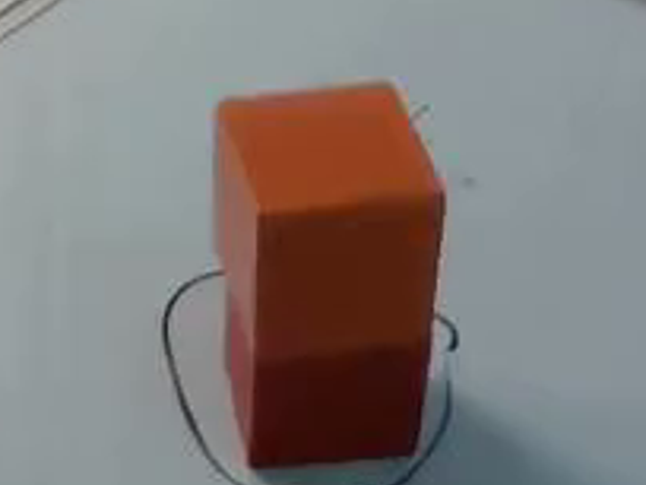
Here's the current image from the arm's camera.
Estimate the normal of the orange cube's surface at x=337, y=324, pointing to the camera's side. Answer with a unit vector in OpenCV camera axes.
x=0.21, y=0.66, z=-0.72

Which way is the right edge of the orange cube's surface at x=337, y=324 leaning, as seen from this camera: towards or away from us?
away

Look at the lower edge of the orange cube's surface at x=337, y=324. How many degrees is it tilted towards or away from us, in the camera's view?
45° away

